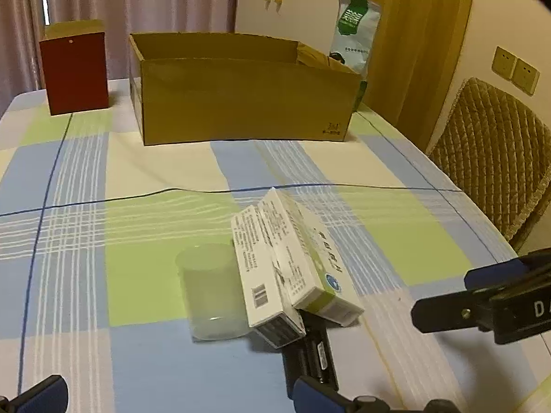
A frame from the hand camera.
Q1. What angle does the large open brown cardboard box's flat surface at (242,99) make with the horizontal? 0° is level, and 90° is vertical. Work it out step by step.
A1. Normal (right, down, forward): (0.38, 0.63, -0.68)
Up: (0.21, -0.79, -0.58)
Result: 89°

